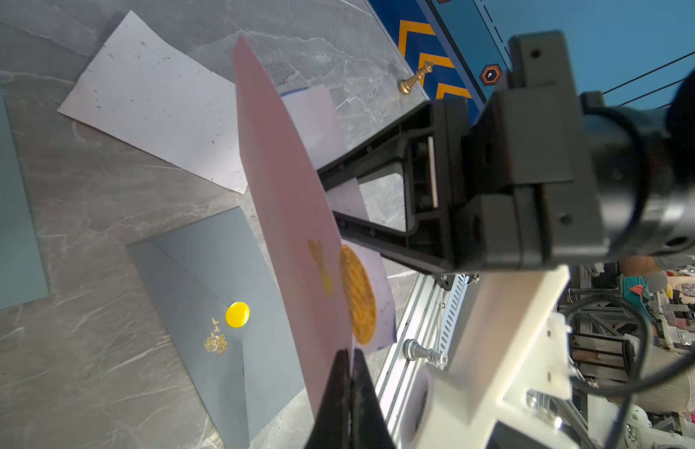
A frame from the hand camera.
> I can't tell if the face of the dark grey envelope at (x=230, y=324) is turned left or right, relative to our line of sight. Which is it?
Right.
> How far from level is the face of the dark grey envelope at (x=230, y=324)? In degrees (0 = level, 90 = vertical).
2 degrees.
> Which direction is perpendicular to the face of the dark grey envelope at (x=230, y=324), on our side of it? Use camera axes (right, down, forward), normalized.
(0.59, -0.19, -0.78)
